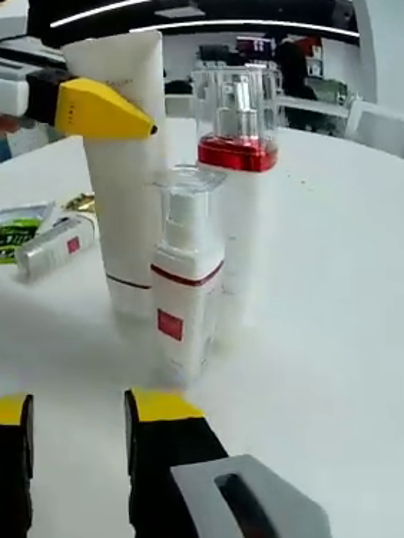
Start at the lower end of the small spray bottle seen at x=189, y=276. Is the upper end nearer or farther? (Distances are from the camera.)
Nearer.
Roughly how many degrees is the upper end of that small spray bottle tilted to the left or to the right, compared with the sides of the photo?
3 degrees right.
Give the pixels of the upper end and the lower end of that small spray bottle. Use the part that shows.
x=189, y=166 and x=178, y=386
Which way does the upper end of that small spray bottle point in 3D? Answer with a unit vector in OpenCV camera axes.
x=0.06, y=-0.87, z=-0.48
